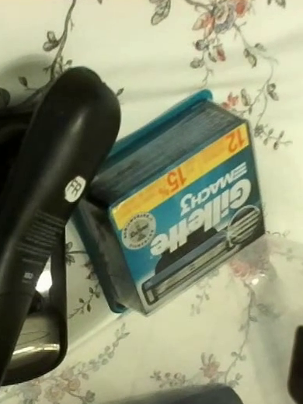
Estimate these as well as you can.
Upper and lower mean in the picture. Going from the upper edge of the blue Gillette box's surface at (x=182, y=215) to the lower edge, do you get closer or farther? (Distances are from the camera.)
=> Farther
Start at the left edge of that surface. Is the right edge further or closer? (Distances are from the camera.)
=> Further
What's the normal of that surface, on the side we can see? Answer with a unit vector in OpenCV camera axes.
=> x=0.56, y=0.34, z=-0.75
